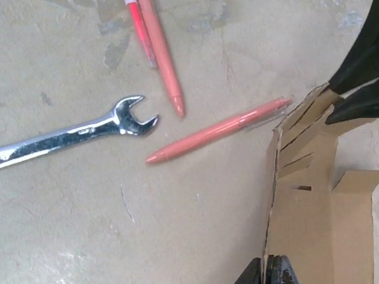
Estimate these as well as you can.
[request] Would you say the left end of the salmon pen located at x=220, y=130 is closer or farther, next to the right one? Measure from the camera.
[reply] Closer
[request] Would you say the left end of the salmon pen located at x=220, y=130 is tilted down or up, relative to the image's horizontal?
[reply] Down
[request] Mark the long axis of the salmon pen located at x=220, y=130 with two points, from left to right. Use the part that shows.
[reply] x=146, y=162 and x=291, y=99
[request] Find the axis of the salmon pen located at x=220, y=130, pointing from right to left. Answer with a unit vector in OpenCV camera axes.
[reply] (-0.89, 0.41, -0.19)
